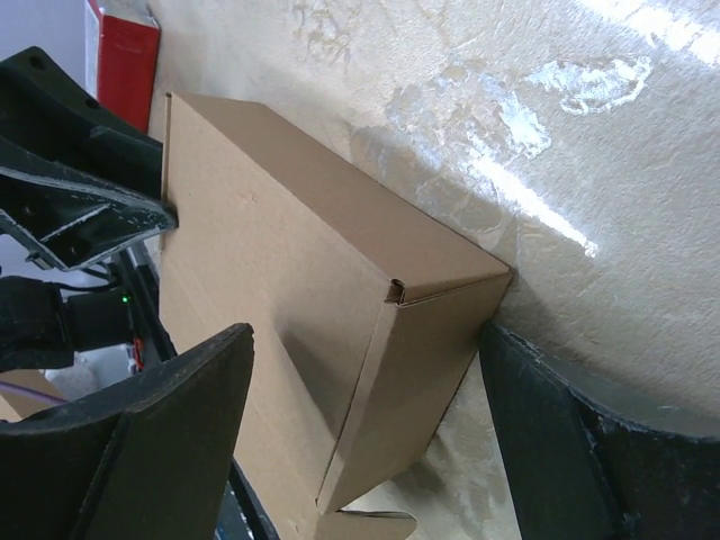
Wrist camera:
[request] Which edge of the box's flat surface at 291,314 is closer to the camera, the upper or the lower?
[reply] the upper edge
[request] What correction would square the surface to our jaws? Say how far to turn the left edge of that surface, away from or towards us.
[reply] turn it 50 degrees towards us
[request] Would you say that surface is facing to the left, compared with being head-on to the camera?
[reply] yep
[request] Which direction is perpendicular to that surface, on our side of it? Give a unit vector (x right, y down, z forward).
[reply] x=-0.77, y=0.12, z=-0.62
